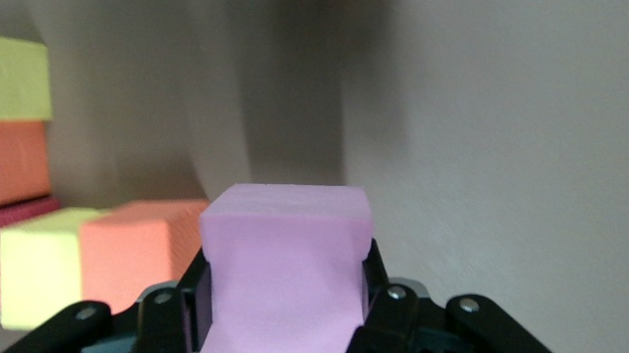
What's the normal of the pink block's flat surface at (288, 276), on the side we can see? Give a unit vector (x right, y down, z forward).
(-0.02, 0.26, -0.96)
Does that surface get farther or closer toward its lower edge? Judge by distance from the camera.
farther
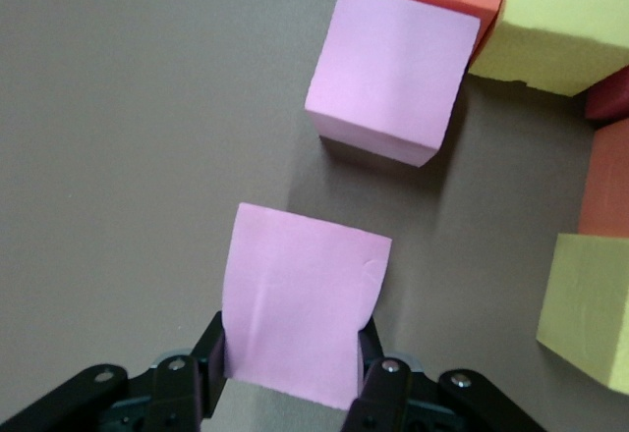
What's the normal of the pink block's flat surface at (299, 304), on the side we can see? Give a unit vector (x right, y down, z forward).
(-0.05, -0.04, -1.00)
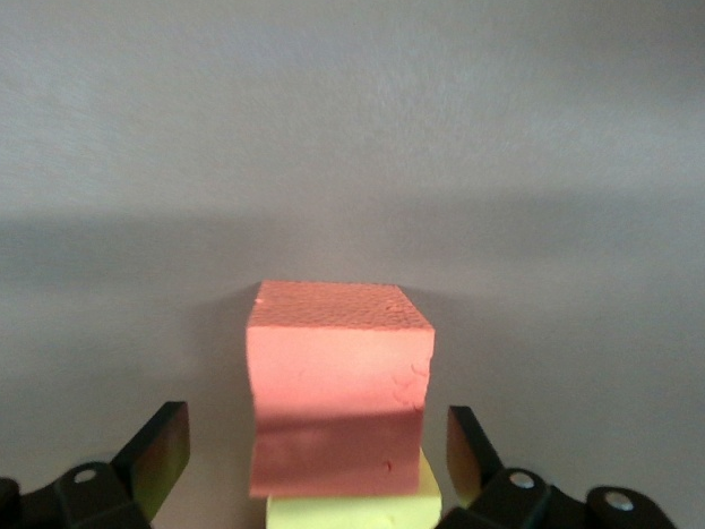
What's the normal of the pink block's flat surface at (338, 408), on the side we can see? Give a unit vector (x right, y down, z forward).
(0.10, 0.20, -0.97)
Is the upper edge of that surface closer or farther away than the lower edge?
closer
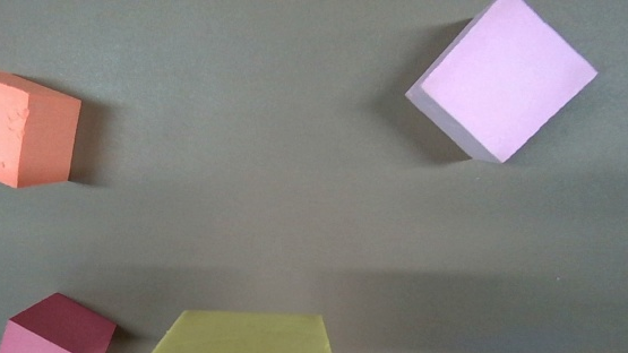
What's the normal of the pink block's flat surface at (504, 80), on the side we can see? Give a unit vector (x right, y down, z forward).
(-0.05, 0.07, -1.00)
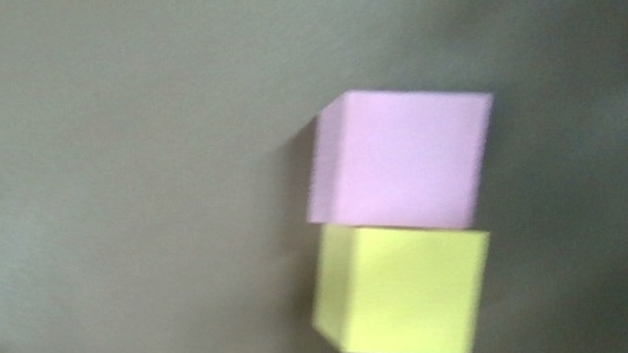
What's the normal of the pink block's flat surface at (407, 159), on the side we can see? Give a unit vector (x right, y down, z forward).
(0.20, -0.05, -0.98)
